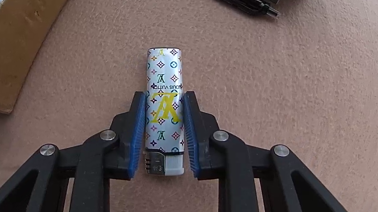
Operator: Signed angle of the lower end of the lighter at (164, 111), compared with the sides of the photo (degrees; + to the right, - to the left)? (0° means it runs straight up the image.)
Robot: 1
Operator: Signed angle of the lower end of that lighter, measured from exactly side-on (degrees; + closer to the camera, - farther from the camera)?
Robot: 6
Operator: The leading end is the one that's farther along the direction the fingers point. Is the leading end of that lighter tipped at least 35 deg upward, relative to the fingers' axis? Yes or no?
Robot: yes
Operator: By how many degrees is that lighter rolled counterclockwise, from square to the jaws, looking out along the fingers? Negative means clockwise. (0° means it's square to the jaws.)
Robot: 1
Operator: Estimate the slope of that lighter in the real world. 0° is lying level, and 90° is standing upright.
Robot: 2 deg
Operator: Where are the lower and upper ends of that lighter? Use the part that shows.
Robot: (164, 175) and (163, 47)
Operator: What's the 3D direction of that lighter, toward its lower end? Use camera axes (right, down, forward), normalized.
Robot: x=0.04, y=0.99, z=-0.12
